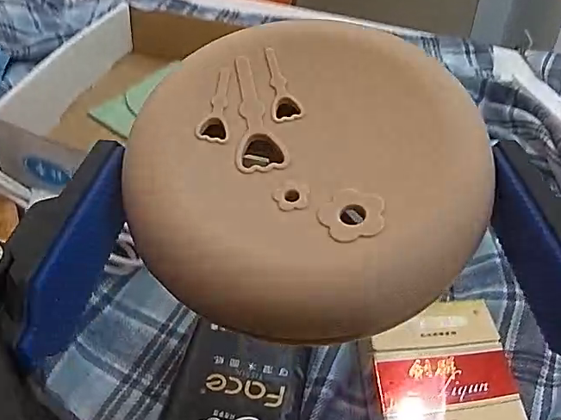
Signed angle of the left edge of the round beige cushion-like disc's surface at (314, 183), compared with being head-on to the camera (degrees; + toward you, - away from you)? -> -1
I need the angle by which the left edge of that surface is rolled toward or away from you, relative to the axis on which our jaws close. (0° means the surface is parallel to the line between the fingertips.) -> 2 degrees away from me.
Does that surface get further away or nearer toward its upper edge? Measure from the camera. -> Further away.
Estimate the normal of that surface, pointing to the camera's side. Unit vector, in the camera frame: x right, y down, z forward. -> [-0.07, -0.49, -0.87]
